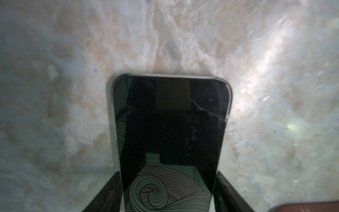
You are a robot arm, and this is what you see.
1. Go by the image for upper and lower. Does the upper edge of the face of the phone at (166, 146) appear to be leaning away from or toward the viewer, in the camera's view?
toward the viewer
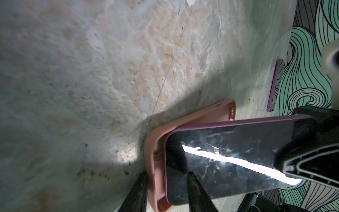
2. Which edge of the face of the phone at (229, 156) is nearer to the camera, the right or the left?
the left edge
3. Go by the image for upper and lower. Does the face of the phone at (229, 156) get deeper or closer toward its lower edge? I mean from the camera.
deeper
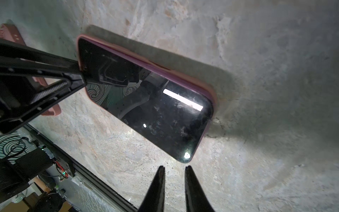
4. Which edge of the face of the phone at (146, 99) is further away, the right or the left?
the left edge
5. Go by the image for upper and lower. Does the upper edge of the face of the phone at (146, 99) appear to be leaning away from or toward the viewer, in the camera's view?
toward the viewer
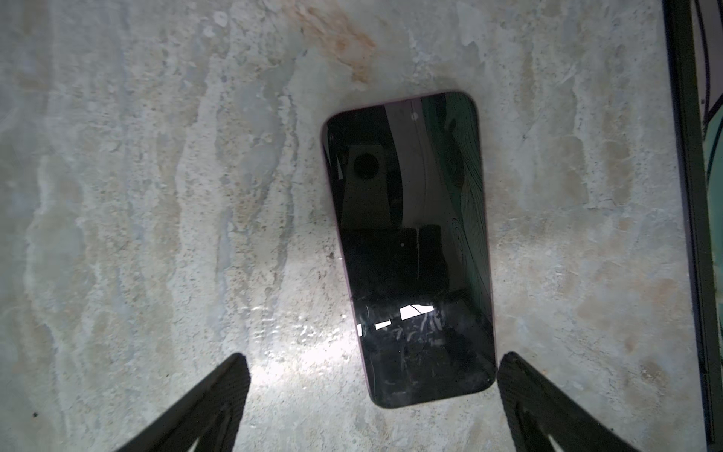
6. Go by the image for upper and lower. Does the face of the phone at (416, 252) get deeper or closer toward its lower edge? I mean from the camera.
deeper
